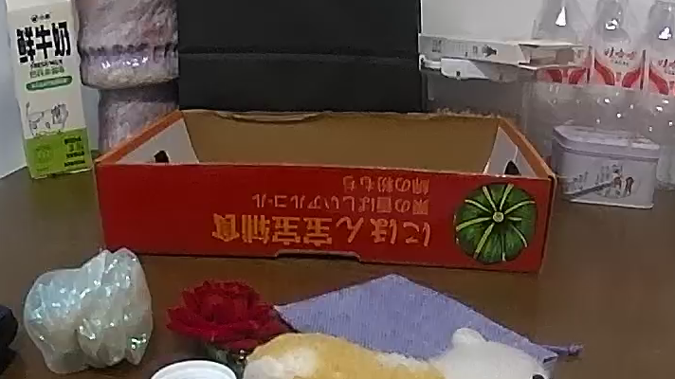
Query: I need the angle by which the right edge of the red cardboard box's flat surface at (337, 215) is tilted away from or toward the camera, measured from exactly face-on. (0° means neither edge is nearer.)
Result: 5 degrees toward the camera.
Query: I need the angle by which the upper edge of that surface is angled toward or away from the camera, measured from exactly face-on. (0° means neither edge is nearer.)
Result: 21 degrees toward the camera.
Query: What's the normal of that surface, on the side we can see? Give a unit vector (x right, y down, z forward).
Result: [-0.07, 0.33, -0.94]
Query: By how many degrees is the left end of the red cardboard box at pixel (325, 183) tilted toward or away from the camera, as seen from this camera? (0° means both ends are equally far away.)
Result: 7 degrees away from the camera.
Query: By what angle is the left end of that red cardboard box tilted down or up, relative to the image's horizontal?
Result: 2 degrees up.
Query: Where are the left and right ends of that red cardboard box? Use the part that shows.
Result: (96, 181) and (554, 197)
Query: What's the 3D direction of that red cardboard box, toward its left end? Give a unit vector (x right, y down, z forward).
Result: [-0.99, -0.03, 0.10]
